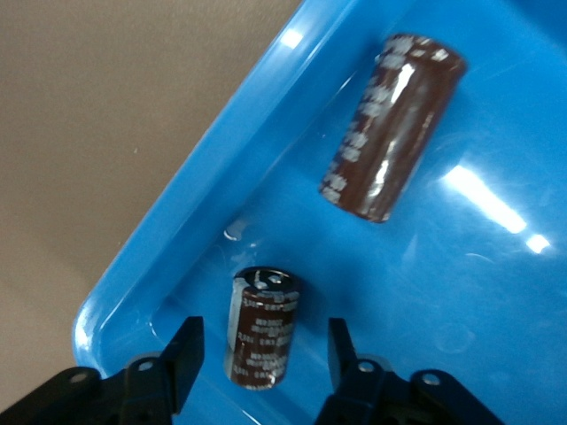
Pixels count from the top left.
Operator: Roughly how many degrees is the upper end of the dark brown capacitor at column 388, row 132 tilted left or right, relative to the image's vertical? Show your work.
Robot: Ends: upper column 431, row 39; lower column 352, row 213
Result: Right by 25°.
